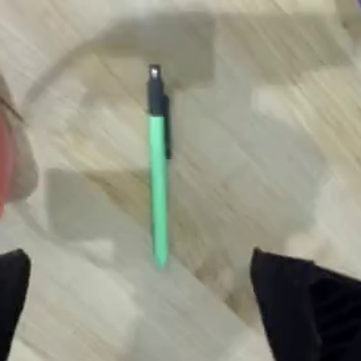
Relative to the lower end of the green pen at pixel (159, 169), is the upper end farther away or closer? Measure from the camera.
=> Closer.
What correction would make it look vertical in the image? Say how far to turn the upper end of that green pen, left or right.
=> Turn it right by 1°.
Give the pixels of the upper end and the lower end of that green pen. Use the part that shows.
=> (156, 65) and (161, 267)
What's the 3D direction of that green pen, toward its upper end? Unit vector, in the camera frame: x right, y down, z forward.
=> [-0.01, -0.97, -0.24]
